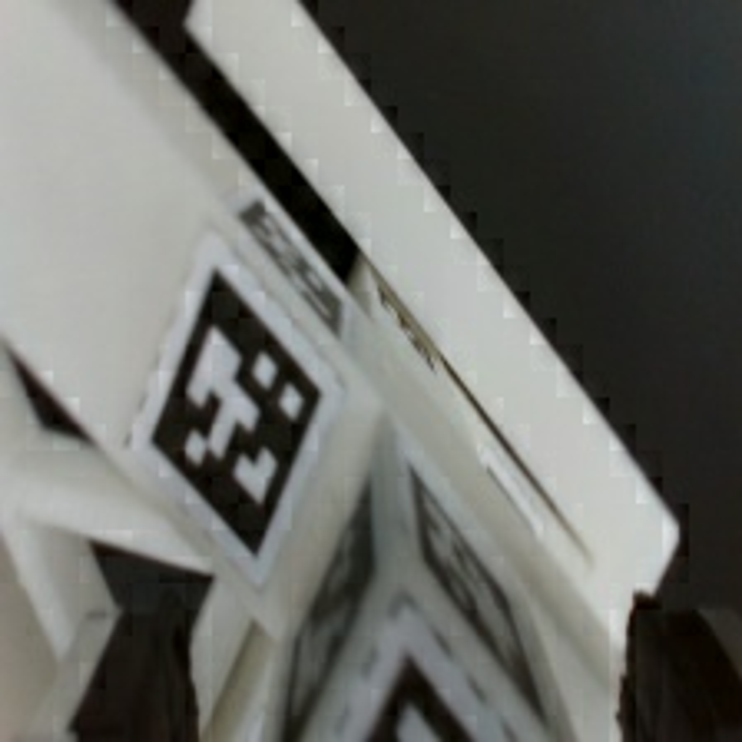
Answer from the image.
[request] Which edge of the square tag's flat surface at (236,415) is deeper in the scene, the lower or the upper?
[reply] lower
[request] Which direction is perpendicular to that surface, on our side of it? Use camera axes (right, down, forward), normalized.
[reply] [0.04, 0.24, -0.97]
